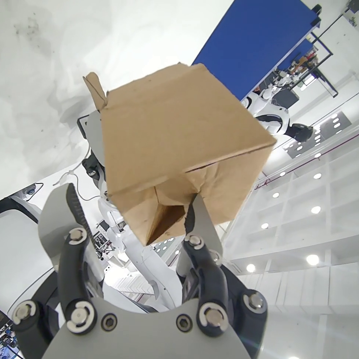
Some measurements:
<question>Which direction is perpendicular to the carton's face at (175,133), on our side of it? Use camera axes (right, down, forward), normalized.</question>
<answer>[-0.07, -0.54, -0.84]</answer>
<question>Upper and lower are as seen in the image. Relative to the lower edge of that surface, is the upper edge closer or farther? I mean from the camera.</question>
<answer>Farther</answer>
